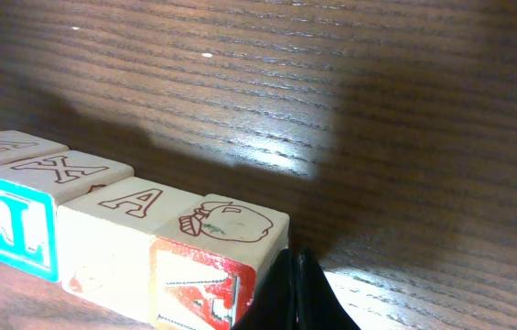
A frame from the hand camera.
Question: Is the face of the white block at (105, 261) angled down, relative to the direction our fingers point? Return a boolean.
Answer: False

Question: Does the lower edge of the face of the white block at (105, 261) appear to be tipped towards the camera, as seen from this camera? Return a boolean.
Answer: False

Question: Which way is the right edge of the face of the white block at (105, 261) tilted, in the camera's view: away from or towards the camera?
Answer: Towards

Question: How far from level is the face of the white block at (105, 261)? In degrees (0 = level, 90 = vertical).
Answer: 3 deg

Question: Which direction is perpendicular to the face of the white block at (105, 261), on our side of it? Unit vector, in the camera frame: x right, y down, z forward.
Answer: [-0.33, 0.22, -0.92]

